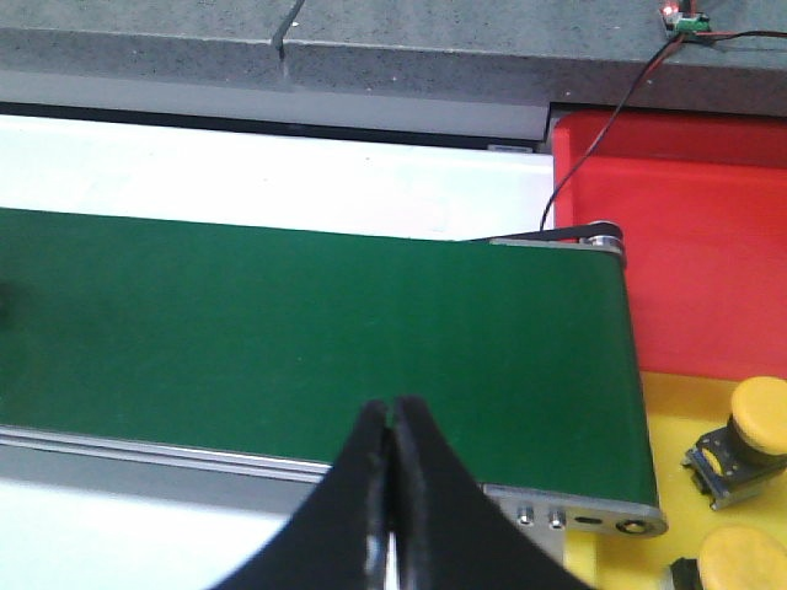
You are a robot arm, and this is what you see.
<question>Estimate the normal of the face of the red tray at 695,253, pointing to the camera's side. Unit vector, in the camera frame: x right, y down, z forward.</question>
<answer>[-0.03, -0.64, -0.77]</answer>
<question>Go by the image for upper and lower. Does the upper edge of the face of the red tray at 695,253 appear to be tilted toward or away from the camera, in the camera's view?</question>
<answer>Away</answer>
